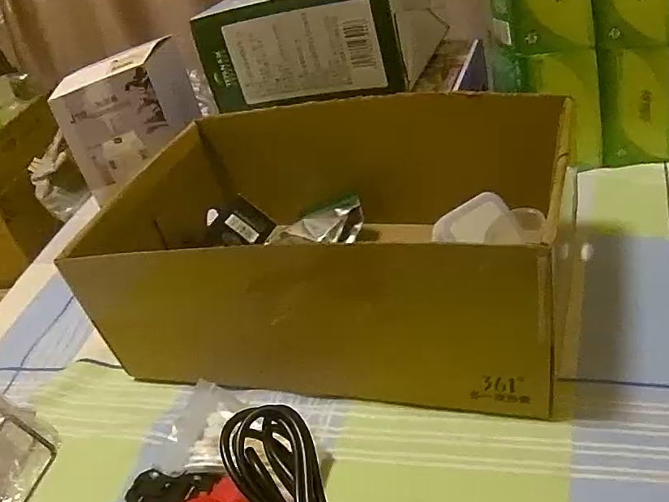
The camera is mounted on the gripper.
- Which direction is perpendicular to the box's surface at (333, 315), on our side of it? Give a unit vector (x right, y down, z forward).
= x=-0.33, y=0.60, z=-0.73
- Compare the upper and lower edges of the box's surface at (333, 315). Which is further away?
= the lower edge
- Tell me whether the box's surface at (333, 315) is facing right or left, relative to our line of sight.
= left
